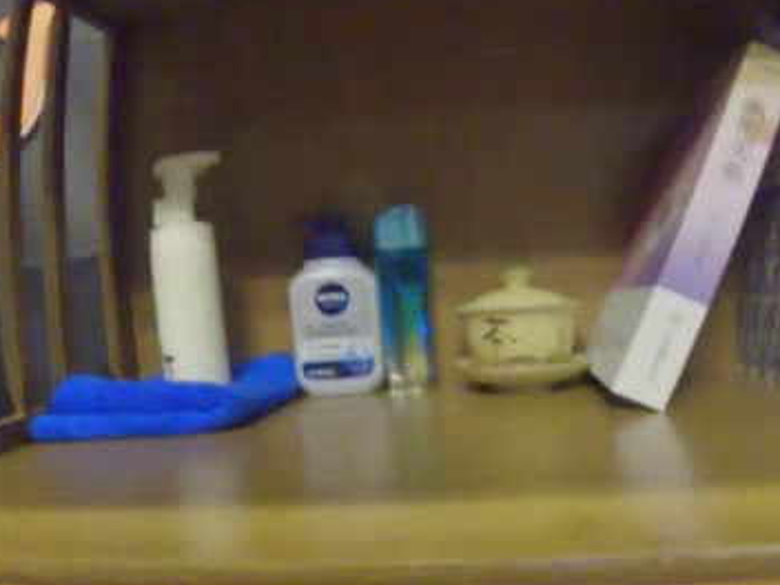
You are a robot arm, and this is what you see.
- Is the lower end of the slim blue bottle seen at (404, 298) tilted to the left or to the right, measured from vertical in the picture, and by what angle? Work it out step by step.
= Ends: lower (413, 393); upper (395, 203)
Result: To the right by 5°.
